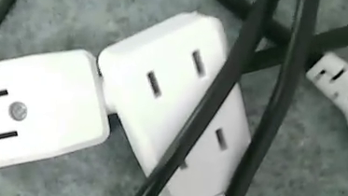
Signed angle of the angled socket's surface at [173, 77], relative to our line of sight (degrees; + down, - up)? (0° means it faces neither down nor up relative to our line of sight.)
-6
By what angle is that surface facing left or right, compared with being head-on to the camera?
8 degrees right.
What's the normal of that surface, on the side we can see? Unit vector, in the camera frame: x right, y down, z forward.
[0.14, -0.05, -0.99]
